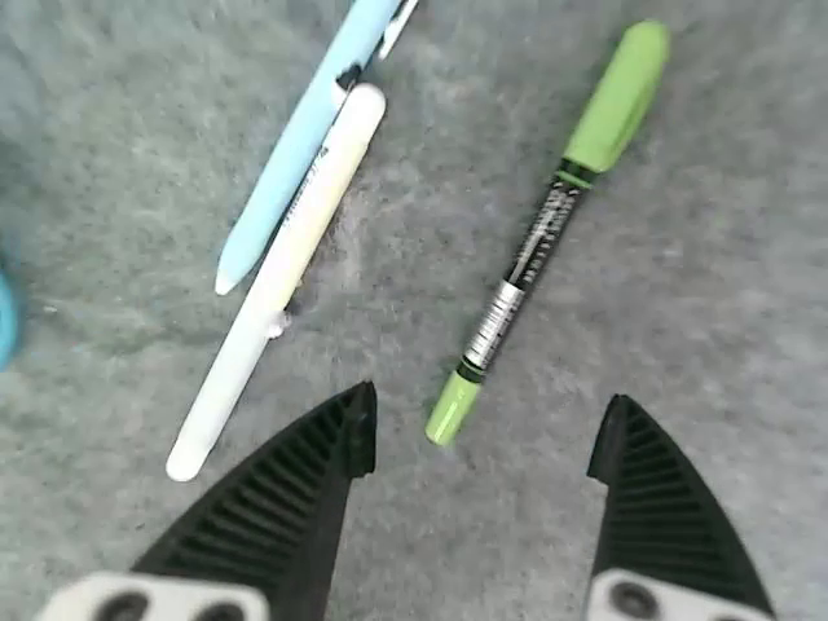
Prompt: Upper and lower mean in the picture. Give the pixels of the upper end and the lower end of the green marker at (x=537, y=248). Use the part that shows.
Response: (x=661, y=24) and (x=431, y=440)

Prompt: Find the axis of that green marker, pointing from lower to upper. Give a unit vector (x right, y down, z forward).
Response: [0.43, -0.85, -0.30]

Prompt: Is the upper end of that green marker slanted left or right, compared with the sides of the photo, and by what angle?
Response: right by 29 deg

